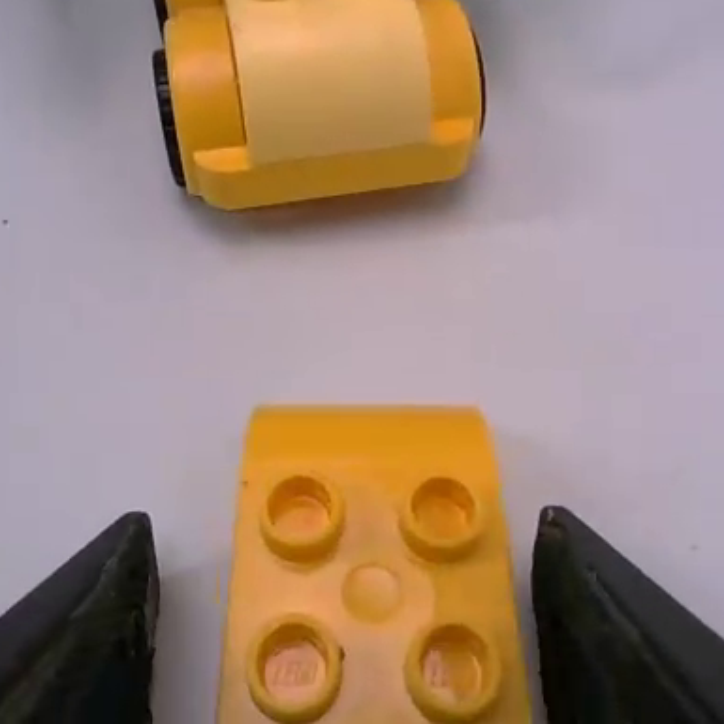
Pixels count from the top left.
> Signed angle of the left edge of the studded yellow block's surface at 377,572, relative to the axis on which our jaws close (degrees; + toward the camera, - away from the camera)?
0
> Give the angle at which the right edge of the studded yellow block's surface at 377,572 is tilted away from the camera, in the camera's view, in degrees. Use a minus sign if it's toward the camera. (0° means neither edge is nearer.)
1
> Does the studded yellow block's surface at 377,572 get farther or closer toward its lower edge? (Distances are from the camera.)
Closer
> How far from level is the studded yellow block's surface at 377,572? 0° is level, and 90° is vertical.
3 degrees
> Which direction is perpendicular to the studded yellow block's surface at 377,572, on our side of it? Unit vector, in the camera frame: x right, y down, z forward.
x=0.00, y=-0.52, z=-0.85
